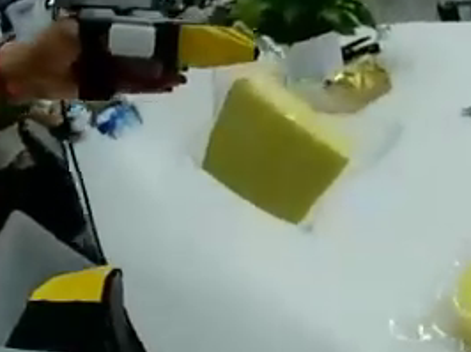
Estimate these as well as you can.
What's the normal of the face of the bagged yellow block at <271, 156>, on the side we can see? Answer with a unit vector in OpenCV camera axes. [-0.43, 0.33, -0.84]
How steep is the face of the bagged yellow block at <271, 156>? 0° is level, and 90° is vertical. 74°
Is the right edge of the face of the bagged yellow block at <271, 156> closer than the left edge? yes
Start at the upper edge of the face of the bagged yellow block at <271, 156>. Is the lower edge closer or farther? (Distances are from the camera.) farther
